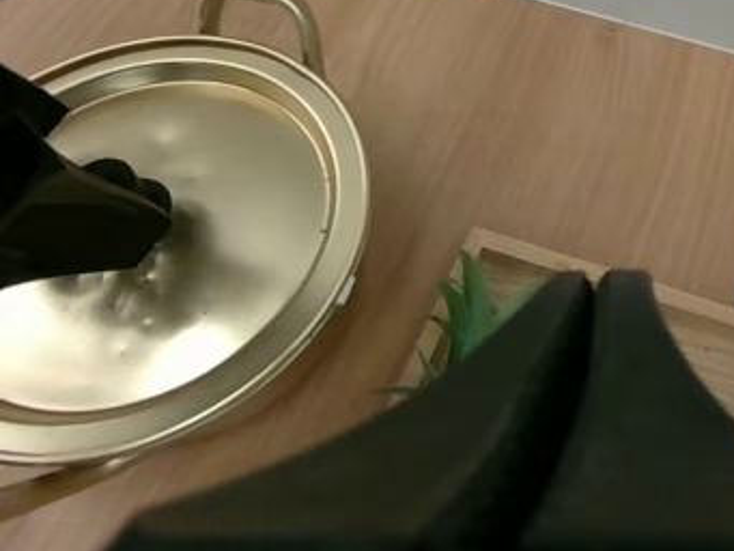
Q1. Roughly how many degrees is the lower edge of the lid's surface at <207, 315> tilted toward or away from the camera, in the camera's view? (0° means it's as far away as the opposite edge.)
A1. Toward by 23 degrees.

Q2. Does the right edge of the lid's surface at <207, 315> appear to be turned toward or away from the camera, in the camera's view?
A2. Toward.

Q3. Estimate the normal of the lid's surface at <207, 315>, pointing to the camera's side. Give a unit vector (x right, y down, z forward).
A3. (-0.22, -0.40, -0.89)

